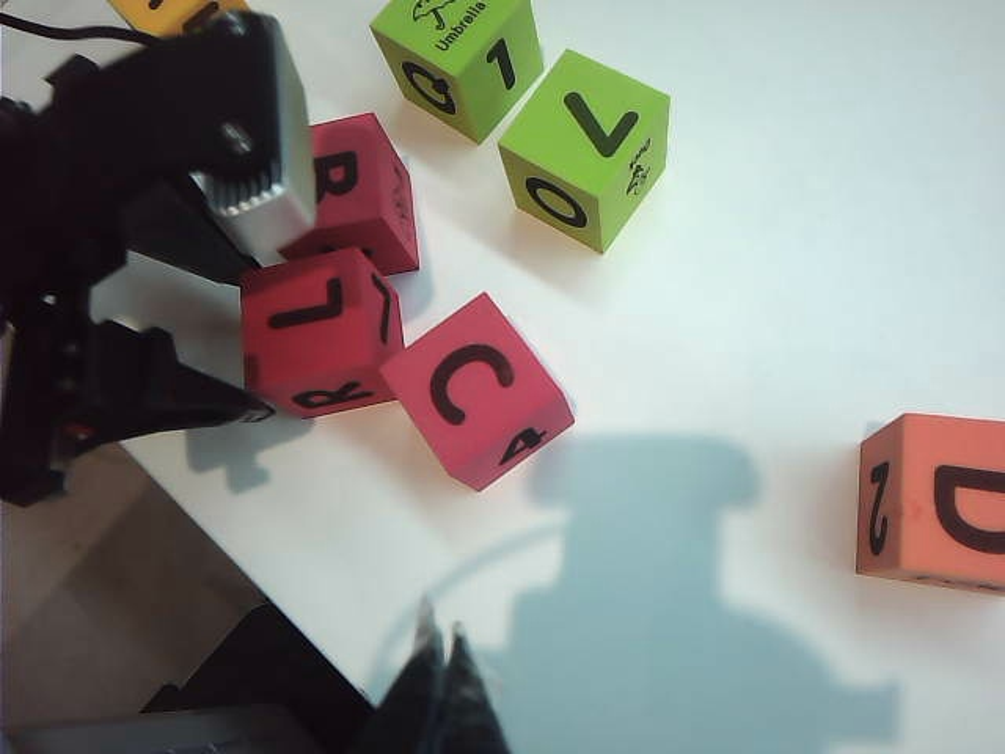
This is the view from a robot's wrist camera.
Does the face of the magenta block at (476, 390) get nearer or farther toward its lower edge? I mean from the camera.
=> nearer
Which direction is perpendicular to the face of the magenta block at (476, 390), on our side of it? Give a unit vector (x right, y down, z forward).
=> [-0.18, -0.28, -0.94]
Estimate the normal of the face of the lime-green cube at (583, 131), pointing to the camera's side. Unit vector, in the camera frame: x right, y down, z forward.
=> [-0.18, -0.26, -0.95]
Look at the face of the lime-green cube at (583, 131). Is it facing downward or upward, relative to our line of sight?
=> upward
